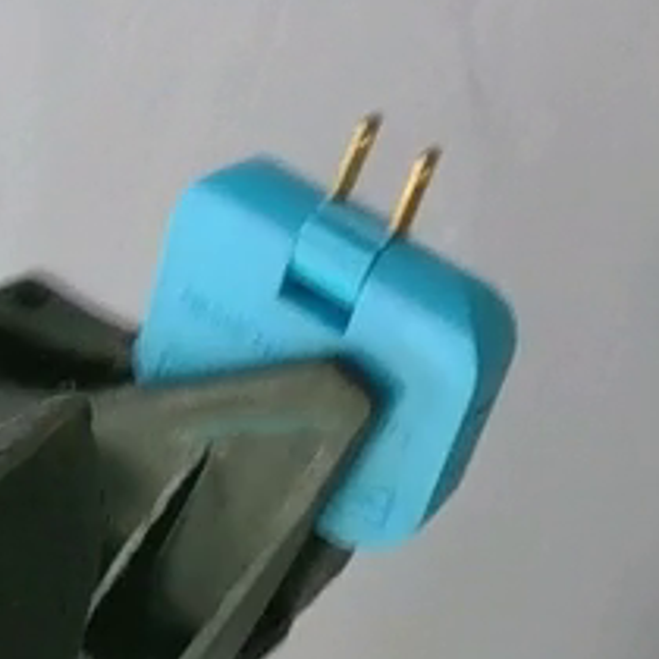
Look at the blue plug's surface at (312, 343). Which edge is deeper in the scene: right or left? The left edge.
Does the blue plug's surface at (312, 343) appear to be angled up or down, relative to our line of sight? Down.
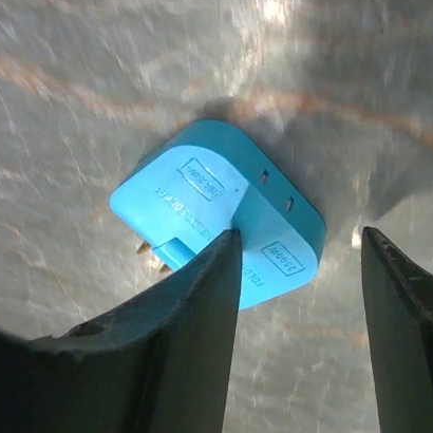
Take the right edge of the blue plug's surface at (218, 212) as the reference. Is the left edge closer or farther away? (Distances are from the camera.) Farther away.
